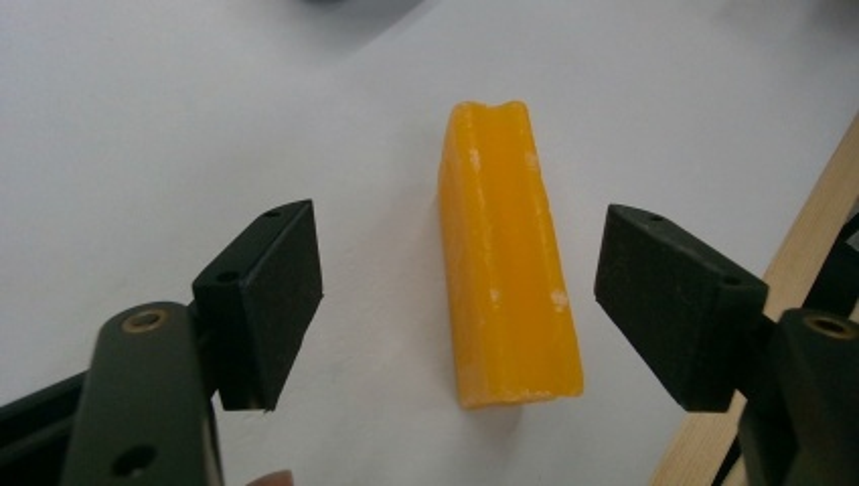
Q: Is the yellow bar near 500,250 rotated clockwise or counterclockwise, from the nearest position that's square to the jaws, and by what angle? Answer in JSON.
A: {"direction": "counterclockwise", "degrees": 4}
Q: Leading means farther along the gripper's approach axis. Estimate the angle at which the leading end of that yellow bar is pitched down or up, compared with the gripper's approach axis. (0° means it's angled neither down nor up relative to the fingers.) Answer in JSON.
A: {"direction": "up", "degrees": 53}
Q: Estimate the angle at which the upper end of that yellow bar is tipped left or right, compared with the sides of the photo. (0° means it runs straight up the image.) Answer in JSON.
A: {"direction": "left", "degrees": 6}
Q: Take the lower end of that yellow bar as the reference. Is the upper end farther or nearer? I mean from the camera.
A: farther
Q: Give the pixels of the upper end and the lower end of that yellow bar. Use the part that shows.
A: 482,98 and 517,405
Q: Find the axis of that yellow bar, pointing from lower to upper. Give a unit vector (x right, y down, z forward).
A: [-0.05, -0.94, 0.34]
